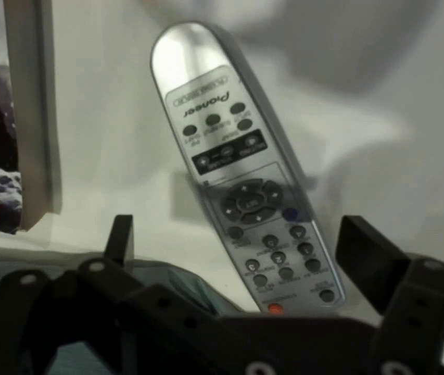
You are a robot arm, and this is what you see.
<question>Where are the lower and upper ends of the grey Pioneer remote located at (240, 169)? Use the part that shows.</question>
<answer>(308, 318) and (174, 25)</answer>
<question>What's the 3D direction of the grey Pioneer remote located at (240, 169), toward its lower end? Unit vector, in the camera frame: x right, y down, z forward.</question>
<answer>x=0.41, y=0.86, z=0.31</answer>
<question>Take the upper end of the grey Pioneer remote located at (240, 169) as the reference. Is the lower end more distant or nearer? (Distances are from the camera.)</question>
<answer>More distant.</answer>
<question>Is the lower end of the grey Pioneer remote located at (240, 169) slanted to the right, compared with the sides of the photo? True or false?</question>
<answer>True.</answer>
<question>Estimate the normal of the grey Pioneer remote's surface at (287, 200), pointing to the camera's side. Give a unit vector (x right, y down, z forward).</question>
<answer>x=-0.04, y=0.39, z=-0.92</answer>
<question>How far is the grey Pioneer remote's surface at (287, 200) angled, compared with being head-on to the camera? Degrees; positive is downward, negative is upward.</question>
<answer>25</answer>
